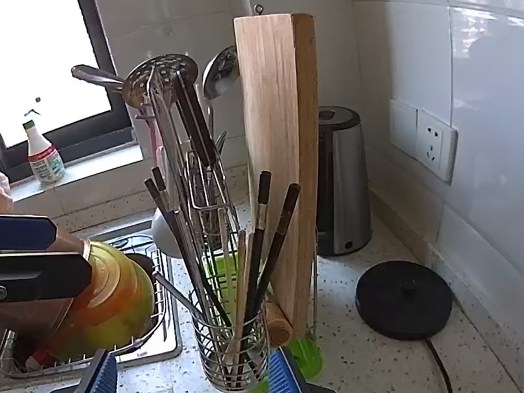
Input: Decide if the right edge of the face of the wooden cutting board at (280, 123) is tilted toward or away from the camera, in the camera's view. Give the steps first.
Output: Normal (right, down, forward): (-0.97, 0.14, -0.19)
Result: Toward
